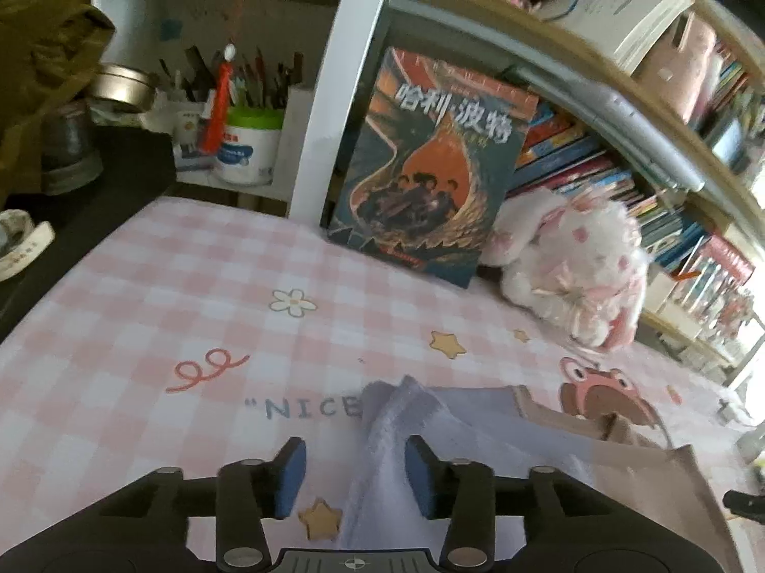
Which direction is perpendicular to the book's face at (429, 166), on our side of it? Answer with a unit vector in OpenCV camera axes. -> x=-0.17, y=0.24, z=-0.96
